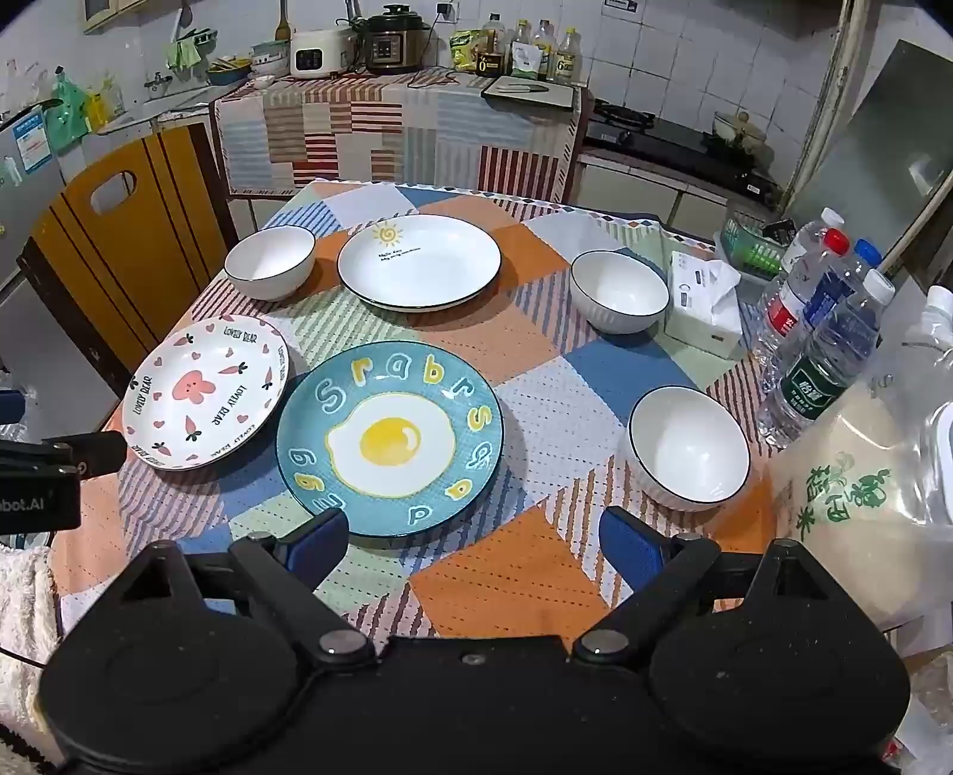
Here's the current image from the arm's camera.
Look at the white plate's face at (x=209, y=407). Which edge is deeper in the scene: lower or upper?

The upper edge

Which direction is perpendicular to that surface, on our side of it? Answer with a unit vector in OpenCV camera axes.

[0.08, -0.63, -0.78]

